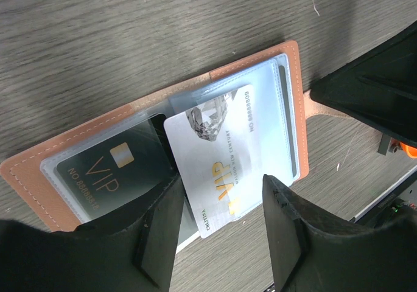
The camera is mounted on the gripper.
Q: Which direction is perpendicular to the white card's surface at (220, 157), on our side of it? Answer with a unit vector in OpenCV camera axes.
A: x=0.49, y=0.33, z=-0.81
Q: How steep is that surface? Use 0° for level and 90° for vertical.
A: 2 degrees
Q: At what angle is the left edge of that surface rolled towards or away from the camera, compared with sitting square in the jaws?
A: towards the camera by 32 degrees
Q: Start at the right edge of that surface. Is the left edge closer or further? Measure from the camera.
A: closer
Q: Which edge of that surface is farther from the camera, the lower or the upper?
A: the lower edge
